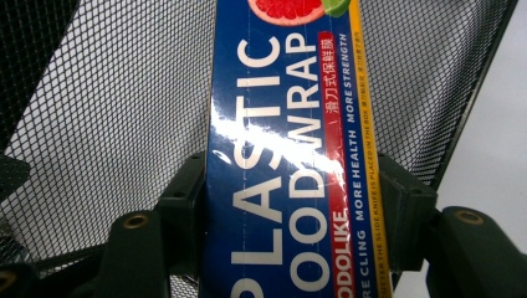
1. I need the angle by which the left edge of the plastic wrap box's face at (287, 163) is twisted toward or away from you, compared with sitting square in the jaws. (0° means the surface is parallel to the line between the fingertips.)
Away from me by 5 deg
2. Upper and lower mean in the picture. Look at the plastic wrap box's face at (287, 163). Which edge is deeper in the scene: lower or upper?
The upper edge
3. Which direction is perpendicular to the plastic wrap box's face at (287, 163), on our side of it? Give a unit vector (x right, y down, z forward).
x=-0.07, y=-0.23, z=-0.97
